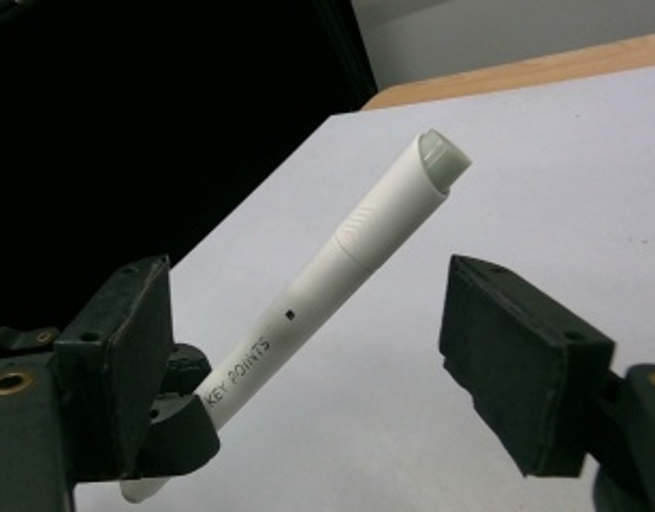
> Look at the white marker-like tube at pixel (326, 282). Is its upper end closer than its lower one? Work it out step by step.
Ends: upper (452, 143); lower (204, 415)
Axis, lower to upper (right, down, forward): [0.60, -0.69, -0.41]
Result: yes
